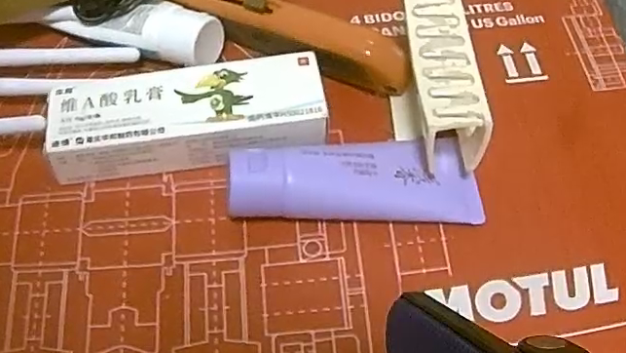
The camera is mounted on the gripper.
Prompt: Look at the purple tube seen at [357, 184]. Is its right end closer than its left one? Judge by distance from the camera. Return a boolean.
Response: false

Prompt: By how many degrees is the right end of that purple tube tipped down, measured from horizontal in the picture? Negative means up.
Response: 1

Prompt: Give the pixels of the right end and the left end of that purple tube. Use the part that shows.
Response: [486, 186] and [228, 181]

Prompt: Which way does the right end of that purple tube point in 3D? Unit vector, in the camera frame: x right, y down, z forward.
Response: x=0.98, y=0.03, z=0.21

